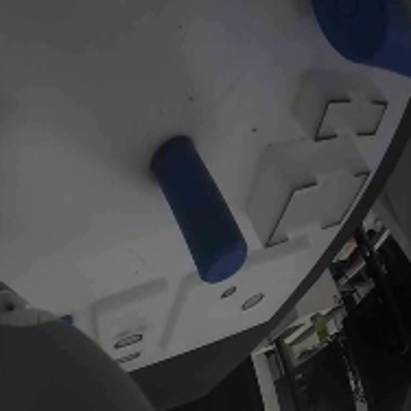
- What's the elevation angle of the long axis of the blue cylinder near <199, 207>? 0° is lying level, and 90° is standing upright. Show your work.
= Ends: upper <166, 141>; lower <227, 277>
Axis, lower to upper (right, down, forward): [-0.44, -0.78, 0.44]
Up: [0.46, 0.74, -0.49]
Result: 86 degrees
